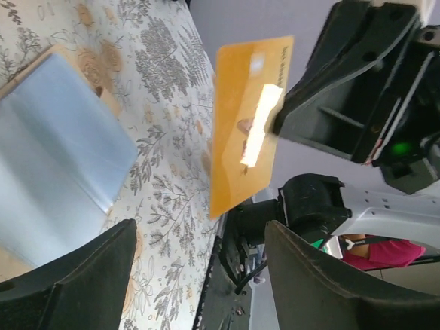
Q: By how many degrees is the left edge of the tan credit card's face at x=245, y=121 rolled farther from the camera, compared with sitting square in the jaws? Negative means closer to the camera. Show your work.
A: Normal (right, down, forward): (0.73, 0.33, -0.60)
Line between the fingertips: (1.00, 0.00, 0.04)
Result: -45
